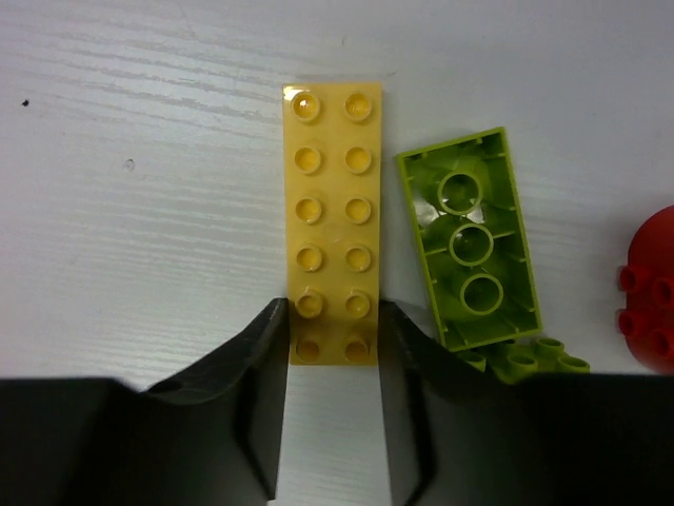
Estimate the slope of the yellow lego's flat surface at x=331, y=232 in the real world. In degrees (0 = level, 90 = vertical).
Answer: 2°
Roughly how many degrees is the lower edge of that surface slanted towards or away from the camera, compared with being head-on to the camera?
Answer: away by 6°
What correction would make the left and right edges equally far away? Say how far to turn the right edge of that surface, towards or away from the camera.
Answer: turn it away from the camera by 4°
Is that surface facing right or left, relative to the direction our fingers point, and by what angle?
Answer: left by 4°
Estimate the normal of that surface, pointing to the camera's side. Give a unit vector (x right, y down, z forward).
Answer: [-0.06, 0.16, -0.99]
